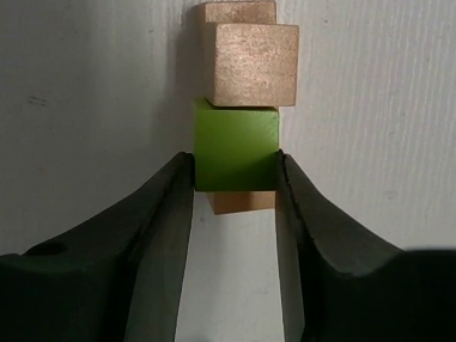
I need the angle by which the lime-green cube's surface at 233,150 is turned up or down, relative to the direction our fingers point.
up by 42°

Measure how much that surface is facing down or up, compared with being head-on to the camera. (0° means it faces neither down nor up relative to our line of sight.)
down by 13°

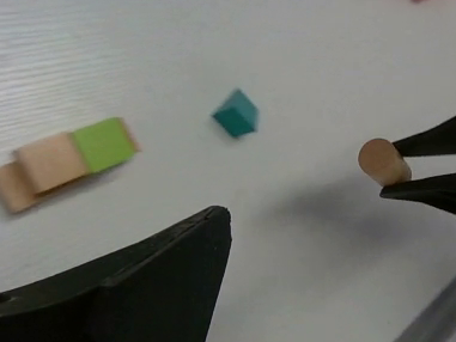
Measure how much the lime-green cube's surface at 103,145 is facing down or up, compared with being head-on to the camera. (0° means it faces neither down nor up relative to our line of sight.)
up by 7°

